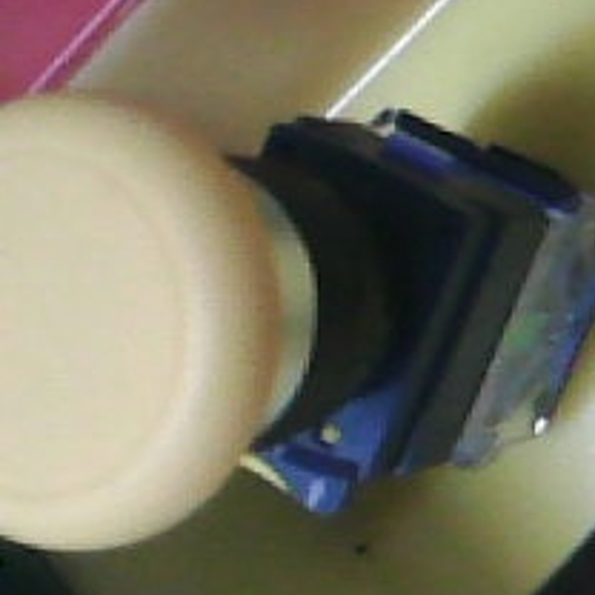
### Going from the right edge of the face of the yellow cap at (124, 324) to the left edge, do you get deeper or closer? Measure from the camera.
deeper

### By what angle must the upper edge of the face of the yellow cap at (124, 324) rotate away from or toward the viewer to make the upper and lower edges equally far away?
turn it away from the viewer by 4°

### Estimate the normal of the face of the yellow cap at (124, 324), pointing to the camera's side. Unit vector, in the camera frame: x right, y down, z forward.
(-0.56, 0.04, -0.83)

